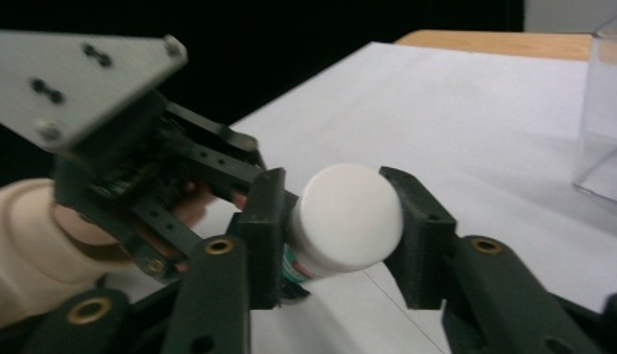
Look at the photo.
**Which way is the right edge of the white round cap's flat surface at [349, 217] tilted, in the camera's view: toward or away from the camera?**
Away from the camera

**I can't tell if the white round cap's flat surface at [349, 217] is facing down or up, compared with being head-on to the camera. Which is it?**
Up

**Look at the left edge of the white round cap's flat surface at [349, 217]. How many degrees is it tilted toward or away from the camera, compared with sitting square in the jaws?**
Toward the camera by 4°

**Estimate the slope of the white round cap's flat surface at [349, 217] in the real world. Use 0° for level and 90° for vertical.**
40°

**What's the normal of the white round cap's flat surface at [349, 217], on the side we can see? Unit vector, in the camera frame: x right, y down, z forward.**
[0.10, -0.38, -0.92]

